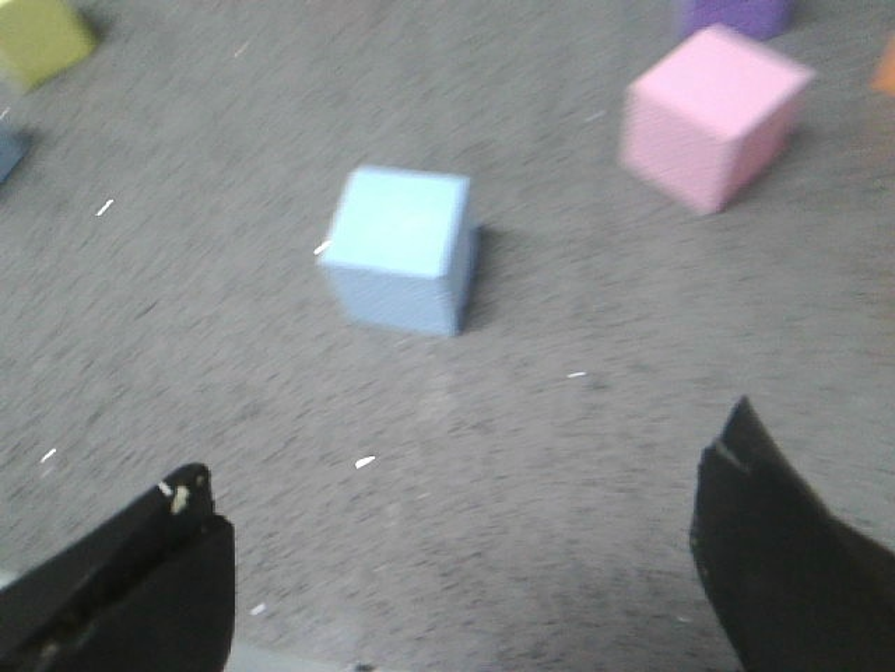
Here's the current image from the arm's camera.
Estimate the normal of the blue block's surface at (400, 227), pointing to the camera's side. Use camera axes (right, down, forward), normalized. x=-0.08, y=-0.47, z=-0.88
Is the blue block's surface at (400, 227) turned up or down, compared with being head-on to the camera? up
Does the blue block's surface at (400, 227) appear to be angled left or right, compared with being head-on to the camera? left
